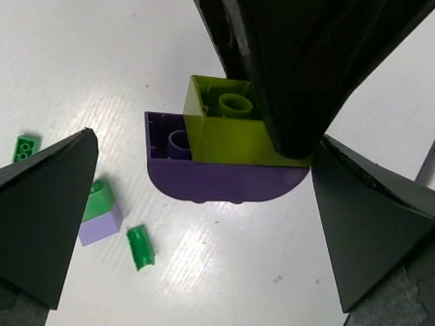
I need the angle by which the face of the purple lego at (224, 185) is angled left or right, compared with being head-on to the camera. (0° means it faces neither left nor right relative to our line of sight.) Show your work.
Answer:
Normal (right, down, forward): (0.13, 0.65, -0.75)
Result: 11 degrees right
